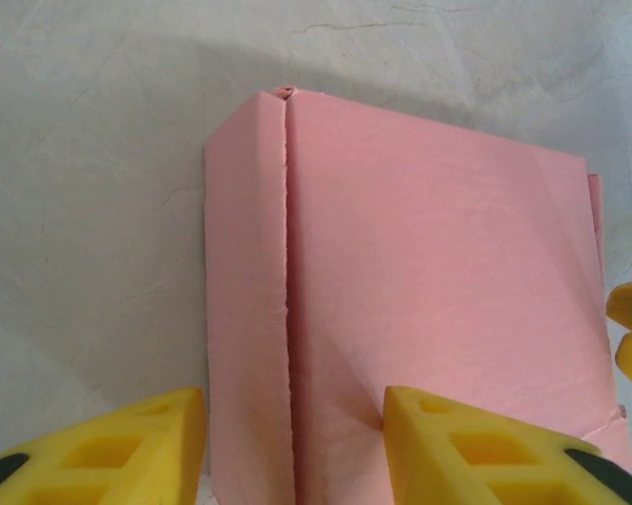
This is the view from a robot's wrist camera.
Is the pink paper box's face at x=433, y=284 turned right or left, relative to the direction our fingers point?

Right.

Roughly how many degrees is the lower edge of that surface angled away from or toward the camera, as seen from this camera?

5° toward the camera.

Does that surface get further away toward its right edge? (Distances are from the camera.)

Yes.

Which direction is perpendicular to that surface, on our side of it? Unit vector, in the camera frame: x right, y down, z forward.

x=0.59, y=-0.11, z=-0.80

